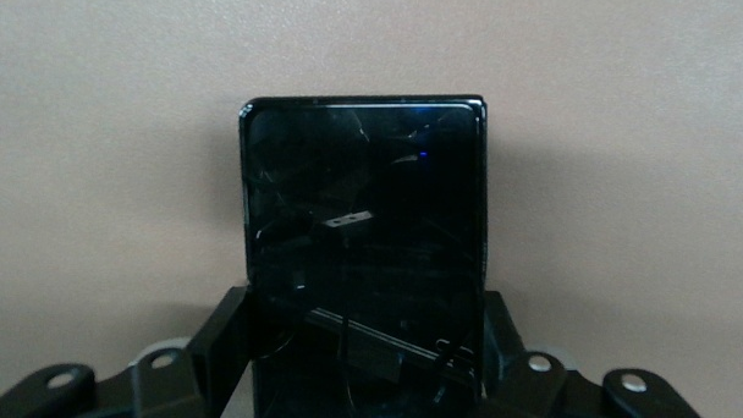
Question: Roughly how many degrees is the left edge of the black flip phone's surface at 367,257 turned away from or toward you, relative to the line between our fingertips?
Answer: Away by 4 degrees

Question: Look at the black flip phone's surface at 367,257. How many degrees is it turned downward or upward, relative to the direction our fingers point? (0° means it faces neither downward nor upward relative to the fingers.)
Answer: Down by 1 degree

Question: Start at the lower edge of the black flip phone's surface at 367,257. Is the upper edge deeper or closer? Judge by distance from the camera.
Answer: Closer

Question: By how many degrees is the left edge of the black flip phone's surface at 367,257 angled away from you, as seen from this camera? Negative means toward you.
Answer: 8

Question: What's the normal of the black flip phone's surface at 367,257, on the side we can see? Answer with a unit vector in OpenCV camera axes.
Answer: (-0.11, 0.27, -0.95)

